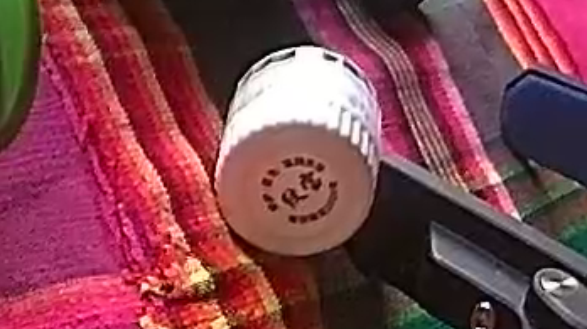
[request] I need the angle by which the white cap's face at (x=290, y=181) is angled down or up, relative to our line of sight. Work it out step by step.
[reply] Normal (right, down, forward): [-0.04, 0.64, -0.77]
Result: 40° down
